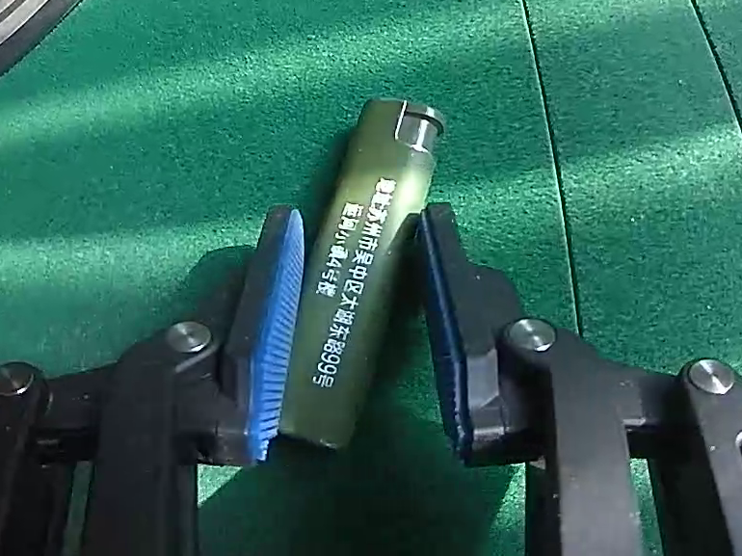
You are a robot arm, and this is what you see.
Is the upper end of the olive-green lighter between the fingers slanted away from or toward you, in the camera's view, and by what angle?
away from me by 13°
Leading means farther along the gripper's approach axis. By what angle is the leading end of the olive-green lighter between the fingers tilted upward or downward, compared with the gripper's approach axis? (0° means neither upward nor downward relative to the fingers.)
upward by 43°
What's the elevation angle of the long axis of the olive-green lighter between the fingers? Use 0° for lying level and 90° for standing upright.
1°
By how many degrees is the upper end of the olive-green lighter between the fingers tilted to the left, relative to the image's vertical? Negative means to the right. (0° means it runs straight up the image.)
-14
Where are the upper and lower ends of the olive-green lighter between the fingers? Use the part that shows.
(399, 99) and (311, 442)
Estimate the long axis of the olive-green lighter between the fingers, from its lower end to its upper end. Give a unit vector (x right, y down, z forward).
(0.23, -0.95, 0.20)
